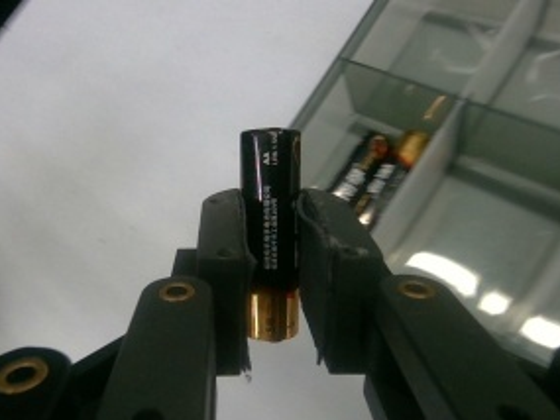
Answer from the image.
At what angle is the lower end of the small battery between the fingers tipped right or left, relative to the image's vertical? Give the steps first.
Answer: Ends: lower (276,340); upper (270,128)
Result: 2 degrees right
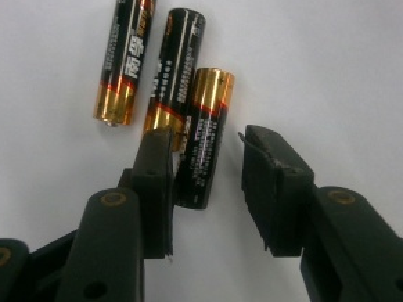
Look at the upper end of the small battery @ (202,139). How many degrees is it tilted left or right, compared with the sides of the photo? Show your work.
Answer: Ends: upper (215,68); lower (189,208)
Result: 11 degrees right
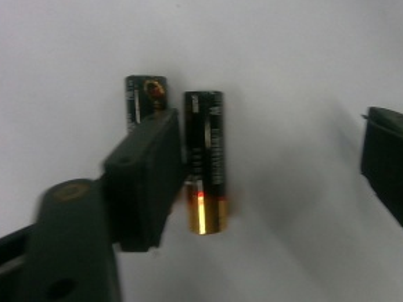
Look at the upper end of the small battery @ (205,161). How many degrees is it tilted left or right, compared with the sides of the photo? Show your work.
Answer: Ends: upper (201,91); lower (209,233)
Result: 3 degrees left
